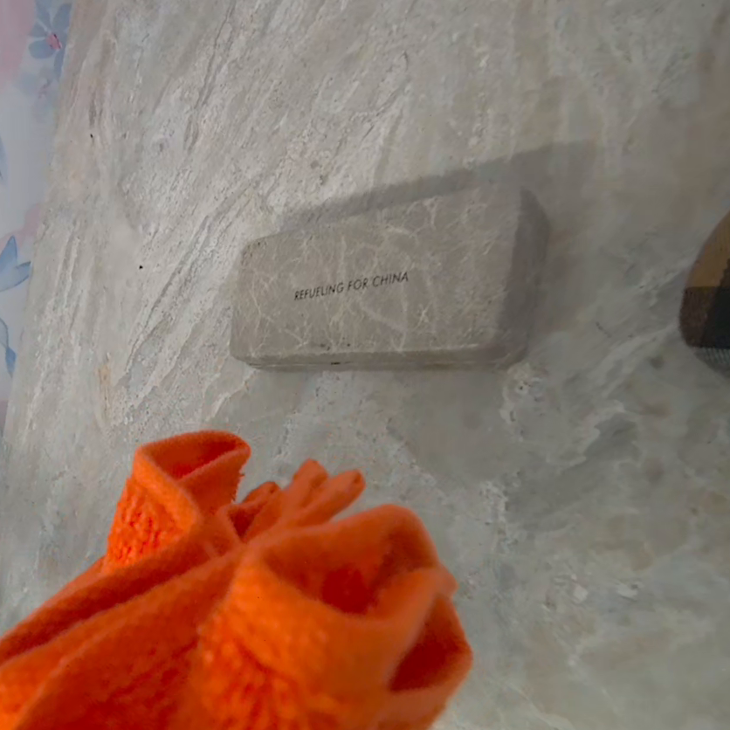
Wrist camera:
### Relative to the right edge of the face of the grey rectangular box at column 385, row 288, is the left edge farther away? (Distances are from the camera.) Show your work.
Normal (right, down, forward): [-0.54, -0.21, -0.82]
Result: Yes.

